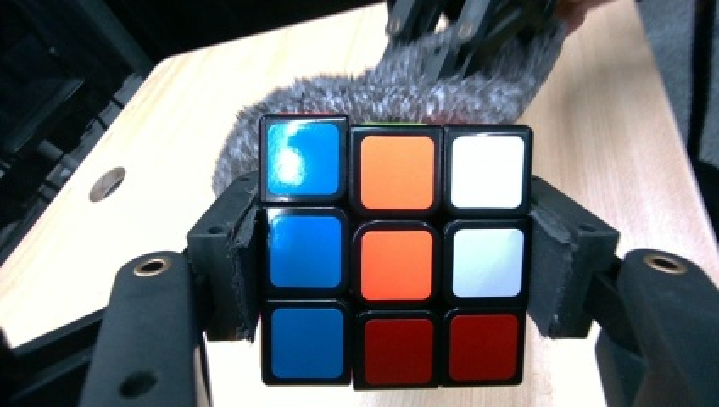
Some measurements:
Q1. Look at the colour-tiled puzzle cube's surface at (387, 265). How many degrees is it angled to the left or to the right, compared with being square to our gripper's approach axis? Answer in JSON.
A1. {"direction": "right", "degrees": 1}

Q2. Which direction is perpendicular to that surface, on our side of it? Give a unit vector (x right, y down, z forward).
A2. [0.01, 0.03, -1.00]

